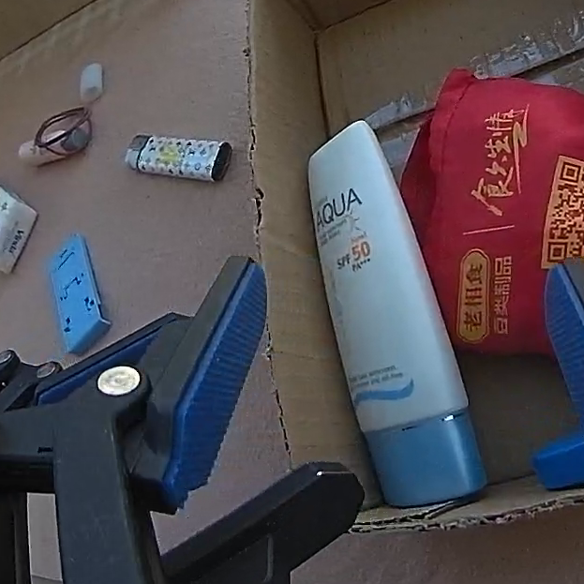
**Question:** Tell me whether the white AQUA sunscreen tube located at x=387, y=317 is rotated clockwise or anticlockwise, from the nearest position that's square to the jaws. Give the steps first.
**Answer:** Ends: upper x=336, y=126; lower x=444, y=505
Axis, lower to upper (right, down, forward): [-0.20, -0.95, 0.25]
Fingers: [0.17, -0.53, 0.83]
Result: Anticlockwise

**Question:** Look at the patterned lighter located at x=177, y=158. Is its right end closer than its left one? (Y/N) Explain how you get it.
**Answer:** Ends: right x=230, y=163; left x=125, y=153
Axis, left to right (right, down, forward): [0.80, 0.17, -0.57]
Result: Y

